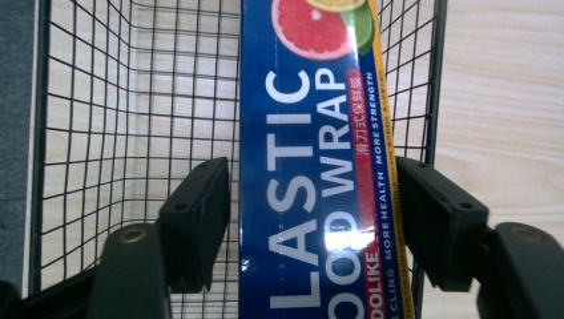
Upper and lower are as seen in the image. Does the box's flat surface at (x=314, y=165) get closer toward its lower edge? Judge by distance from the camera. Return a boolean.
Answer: True
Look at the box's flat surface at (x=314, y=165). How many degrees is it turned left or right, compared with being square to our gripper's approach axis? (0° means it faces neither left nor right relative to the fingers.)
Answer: Right by 5°.
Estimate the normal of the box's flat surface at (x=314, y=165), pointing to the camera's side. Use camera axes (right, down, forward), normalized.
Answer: x=0.07, y=-0.23, z=-0.97
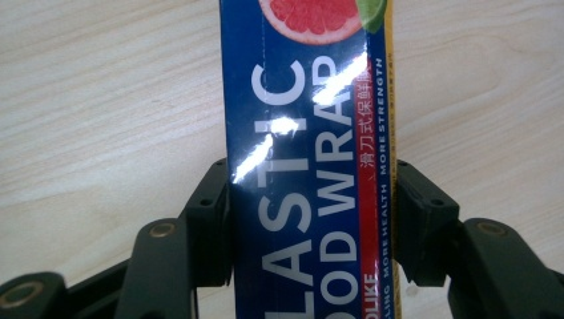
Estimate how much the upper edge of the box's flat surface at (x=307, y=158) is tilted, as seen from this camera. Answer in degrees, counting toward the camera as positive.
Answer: -1
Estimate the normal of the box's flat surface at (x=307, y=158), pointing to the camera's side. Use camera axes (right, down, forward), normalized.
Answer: x=-0.03, y=-0.01, z=-1.00
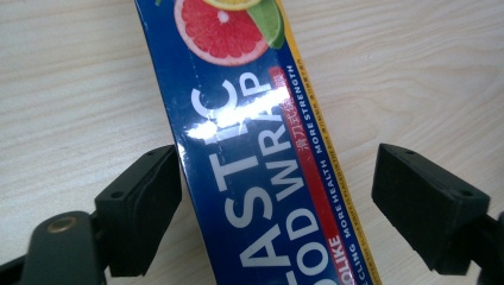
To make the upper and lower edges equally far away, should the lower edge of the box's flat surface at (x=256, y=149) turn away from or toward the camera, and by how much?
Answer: Turn it away from the camera by 8°.
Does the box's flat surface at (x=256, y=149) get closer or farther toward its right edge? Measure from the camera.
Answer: Farther.
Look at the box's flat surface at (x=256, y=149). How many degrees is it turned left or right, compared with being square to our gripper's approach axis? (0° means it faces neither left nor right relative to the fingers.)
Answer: Right by 13°.
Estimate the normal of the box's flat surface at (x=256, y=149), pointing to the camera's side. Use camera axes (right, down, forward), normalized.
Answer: x=0.20, y=-0.16, z=-0.97
